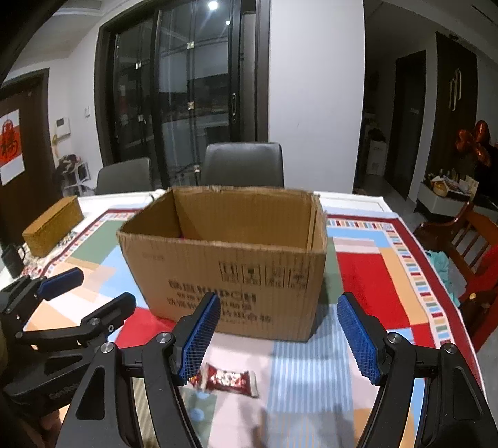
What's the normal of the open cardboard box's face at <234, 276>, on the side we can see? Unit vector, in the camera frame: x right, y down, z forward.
x=-0.23, y=0.49, z=-0.84

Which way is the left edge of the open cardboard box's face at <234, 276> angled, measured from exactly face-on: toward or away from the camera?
Away

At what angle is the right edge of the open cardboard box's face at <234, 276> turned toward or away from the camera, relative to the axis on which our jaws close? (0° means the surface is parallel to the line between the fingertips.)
Toward by 6 degrees

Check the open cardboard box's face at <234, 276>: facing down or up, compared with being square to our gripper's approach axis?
Down

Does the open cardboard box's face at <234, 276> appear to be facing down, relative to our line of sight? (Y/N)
Y

